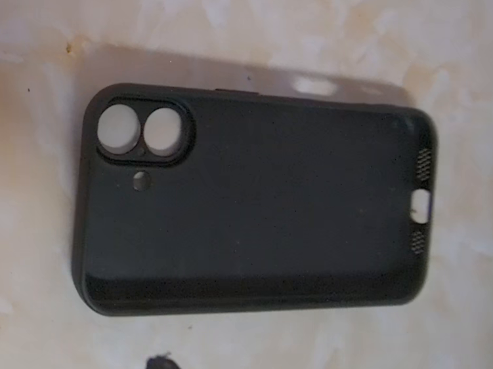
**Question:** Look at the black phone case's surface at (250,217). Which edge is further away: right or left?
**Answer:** Right.

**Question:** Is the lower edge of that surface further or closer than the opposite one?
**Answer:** Further.

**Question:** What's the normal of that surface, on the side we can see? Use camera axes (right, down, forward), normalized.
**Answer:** [0.64, 0.13, -0.76]

